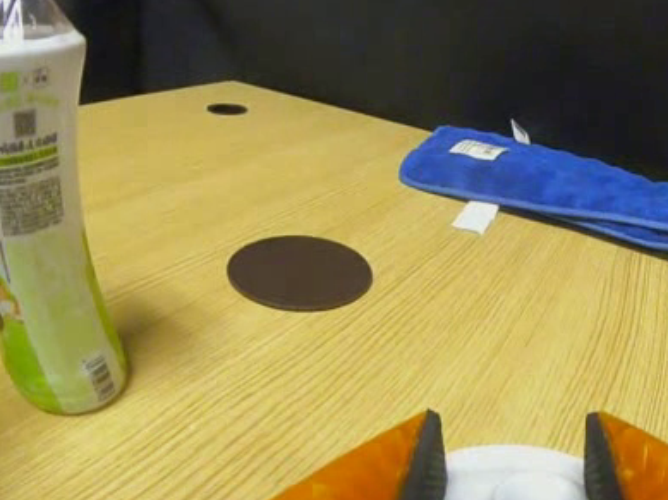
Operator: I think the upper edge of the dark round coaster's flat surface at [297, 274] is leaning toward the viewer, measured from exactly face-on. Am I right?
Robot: no
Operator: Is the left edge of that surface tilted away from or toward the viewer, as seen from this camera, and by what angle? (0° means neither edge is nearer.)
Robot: 1° toward
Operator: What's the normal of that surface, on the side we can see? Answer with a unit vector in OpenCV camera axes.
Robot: (0.04, -0.86, -0.51)
